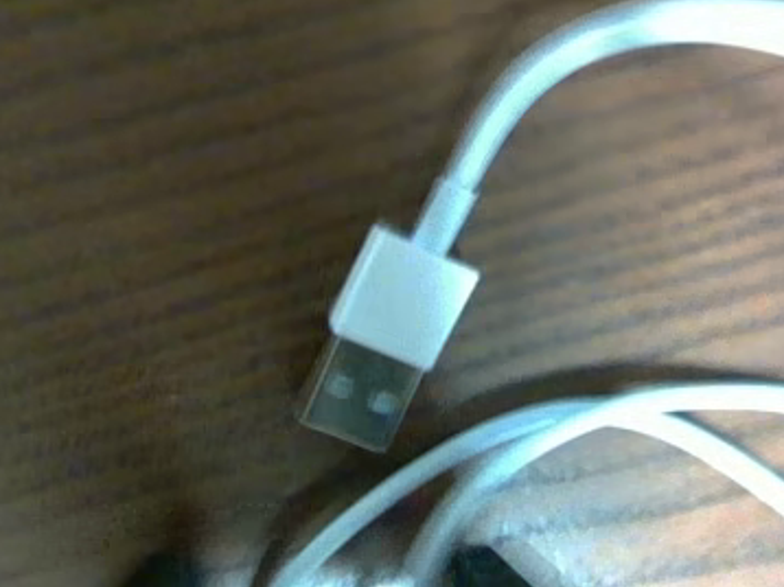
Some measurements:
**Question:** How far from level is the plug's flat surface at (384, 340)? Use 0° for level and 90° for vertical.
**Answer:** 1°

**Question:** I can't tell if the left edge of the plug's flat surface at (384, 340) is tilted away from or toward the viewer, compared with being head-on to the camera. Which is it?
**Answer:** Toward

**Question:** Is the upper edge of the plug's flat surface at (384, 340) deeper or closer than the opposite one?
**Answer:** Closer

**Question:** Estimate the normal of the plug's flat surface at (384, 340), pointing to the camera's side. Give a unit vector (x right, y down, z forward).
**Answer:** [0.20, 0.18, -0.96]

